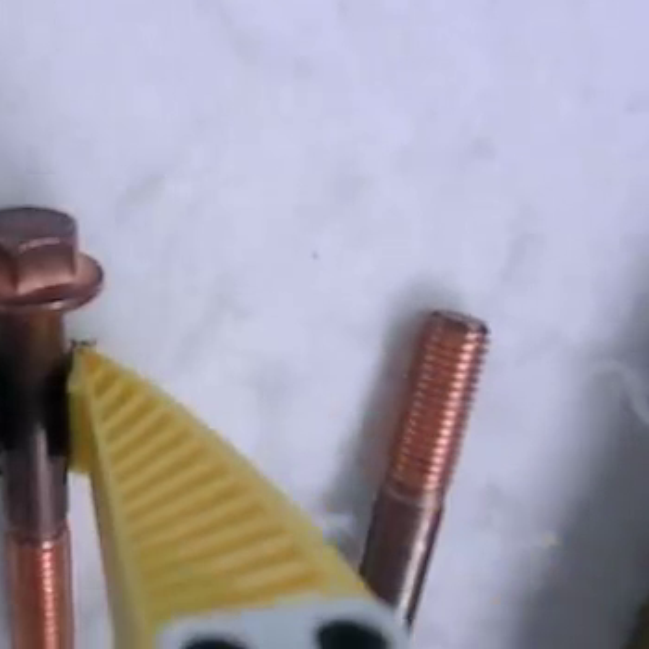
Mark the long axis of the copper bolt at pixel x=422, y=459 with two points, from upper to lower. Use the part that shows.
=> x=464, y=315 and x=378, y=611
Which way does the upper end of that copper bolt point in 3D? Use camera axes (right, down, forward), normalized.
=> [0.27, -0.95, -0.15]
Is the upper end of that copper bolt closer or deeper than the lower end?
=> Closer
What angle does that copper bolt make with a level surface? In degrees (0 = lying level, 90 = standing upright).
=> 5°
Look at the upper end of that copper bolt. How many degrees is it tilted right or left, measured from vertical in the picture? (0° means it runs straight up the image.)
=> 16° right
